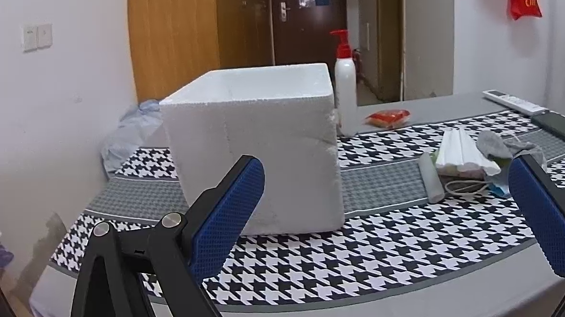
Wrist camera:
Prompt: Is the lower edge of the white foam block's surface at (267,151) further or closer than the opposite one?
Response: further

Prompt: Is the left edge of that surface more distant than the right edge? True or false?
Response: true

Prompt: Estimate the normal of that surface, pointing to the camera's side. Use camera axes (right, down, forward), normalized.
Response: [-0.08, 0.47, -0.88]

